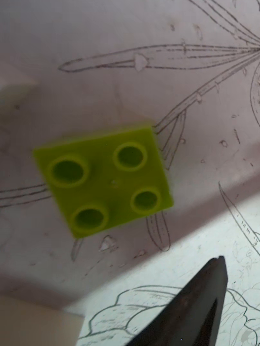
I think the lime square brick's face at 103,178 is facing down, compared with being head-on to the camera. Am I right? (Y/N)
Y
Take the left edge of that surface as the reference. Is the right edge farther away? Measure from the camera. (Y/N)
N
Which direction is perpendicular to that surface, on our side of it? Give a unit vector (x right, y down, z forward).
(-0.08, 0.34, -0.94)
